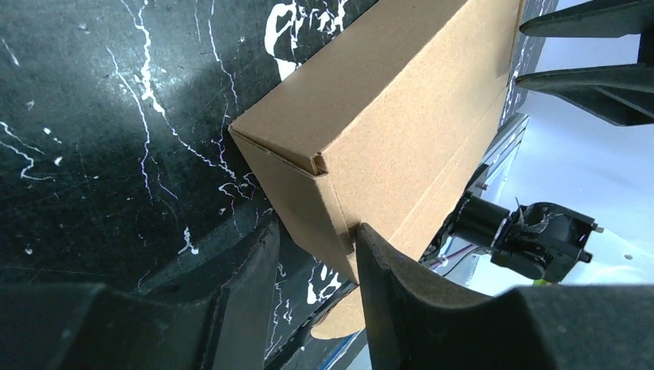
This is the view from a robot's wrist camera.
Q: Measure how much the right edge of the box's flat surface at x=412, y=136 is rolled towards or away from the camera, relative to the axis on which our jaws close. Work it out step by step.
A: Normal (right, down, forward): (0.75, 0.36, -0.55)
Line between the fingertips: (1.00, 0.00, 0.02)
Result: 48° away
